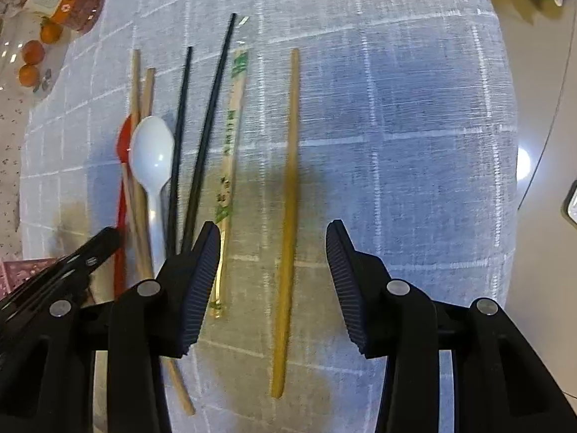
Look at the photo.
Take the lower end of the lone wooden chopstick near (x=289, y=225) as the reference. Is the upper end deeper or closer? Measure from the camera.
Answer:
Closer.
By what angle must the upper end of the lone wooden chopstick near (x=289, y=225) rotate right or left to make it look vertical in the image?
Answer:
Turn it 3° left.
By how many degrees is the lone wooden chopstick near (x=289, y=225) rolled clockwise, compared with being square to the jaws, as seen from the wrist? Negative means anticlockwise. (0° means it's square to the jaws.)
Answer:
3
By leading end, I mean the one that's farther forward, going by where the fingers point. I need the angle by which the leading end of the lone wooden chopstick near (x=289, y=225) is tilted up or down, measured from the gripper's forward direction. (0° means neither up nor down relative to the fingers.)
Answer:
70° up.
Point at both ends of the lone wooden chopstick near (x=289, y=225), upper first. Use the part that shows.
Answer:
(x=296, y=48) and (x=276, y=398)
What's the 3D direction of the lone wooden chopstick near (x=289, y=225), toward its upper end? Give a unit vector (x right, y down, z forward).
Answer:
[0.05, -0.99, -0.10]
